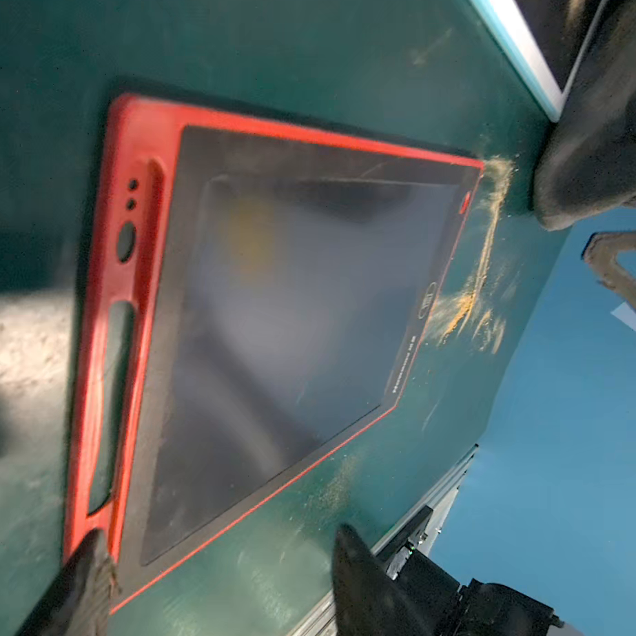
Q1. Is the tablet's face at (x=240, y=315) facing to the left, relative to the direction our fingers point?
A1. No.

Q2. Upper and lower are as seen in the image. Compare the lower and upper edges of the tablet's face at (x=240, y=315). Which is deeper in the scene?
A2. The lower edge.

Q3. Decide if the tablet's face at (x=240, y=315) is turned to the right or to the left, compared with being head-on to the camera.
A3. To the right.

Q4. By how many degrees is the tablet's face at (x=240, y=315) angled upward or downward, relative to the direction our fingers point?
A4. 5 deg downward.

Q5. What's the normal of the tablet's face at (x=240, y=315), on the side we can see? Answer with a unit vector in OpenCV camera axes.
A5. (0.78, 0.45, -0.43)

